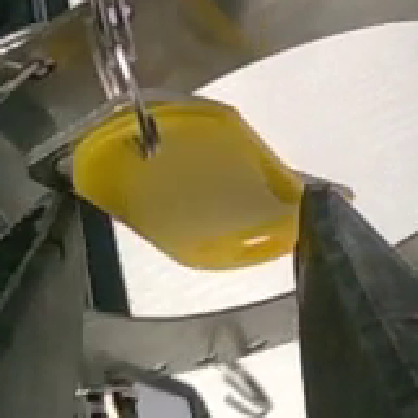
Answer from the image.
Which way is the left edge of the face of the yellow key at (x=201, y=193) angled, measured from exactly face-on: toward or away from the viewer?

Toward

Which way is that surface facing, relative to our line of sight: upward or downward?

Down

